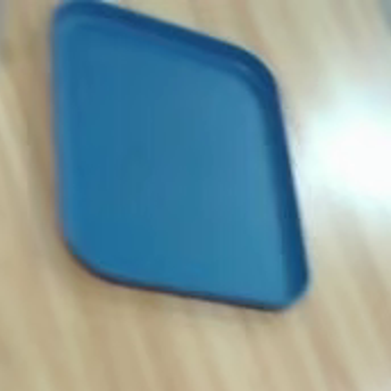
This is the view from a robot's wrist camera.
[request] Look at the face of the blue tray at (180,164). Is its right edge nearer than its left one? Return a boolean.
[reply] False
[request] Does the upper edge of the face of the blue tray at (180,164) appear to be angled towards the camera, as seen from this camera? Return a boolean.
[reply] False
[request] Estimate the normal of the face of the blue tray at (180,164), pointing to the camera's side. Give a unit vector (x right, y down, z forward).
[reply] [0.30, -0.68, -0.66]
